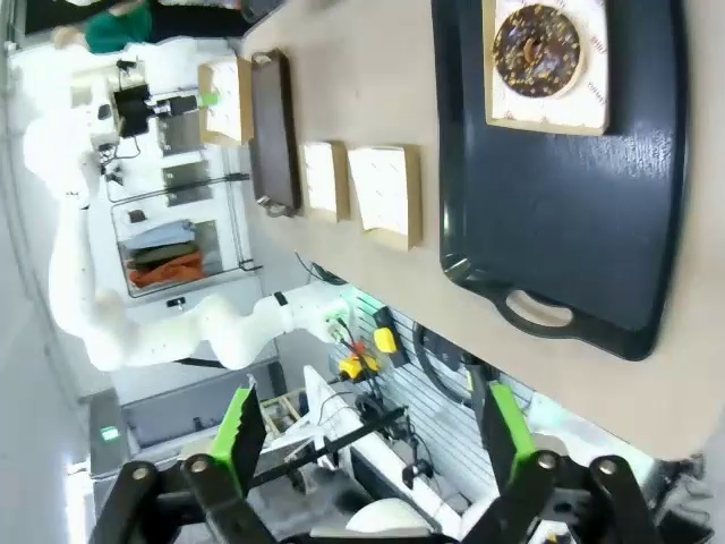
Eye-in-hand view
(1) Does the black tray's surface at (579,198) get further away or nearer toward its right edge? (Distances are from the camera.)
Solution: Nearer
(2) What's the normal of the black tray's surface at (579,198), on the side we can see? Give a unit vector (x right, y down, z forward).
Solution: (-0.84, 0.24, -0.49)
